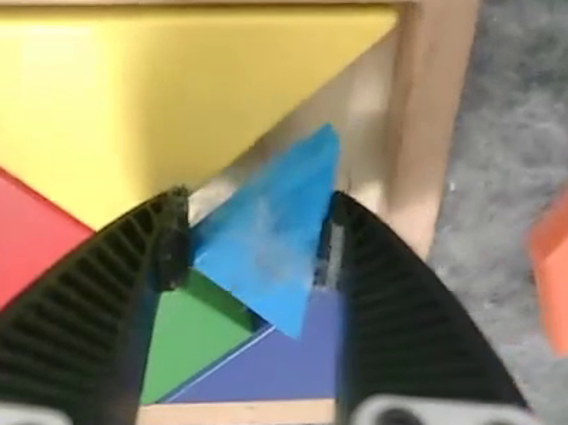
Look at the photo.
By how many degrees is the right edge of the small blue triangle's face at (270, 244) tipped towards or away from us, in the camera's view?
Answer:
0°
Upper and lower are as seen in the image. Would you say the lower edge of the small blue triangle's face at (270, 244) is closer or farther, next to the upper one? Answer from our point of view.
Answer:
Farther
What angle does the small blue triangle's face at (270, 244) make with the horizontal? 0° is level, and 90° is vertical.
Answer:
19°
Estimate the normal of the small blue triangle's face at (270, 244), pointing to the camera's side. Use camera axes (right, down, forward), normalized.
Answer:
(0.01, 0.35, -0.94)
